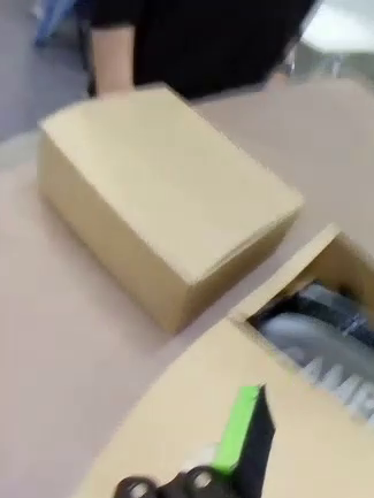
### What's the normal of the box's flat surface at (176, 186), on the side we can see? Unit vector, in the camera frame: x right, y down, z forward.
[0.21, -0.63, -0.75]

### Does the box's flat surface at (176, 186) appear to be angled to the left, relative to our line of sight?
Nope

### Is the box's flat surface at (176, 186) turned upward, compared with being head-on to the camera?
Yep

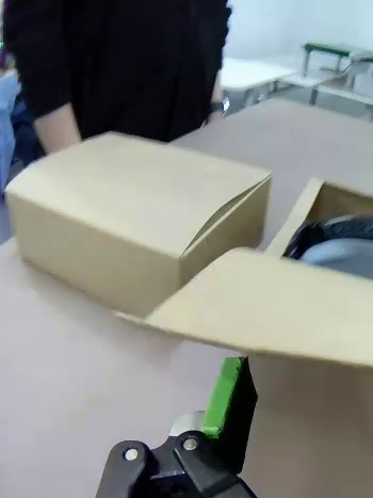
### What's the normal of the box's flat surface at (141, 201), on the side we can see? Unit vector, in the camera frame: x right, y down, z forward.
[-0.02, -0.81, -0.59]

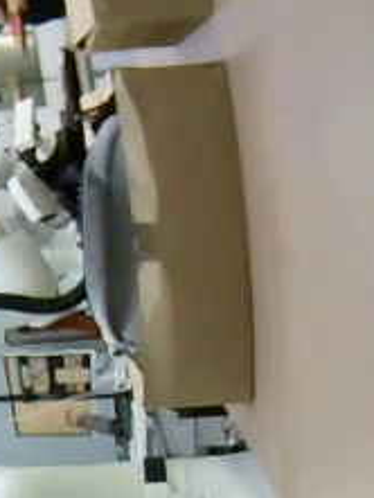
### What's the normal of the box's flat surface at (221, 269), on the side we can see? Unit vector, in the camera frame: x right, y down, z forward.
[0.16, 0.12, -0.98]

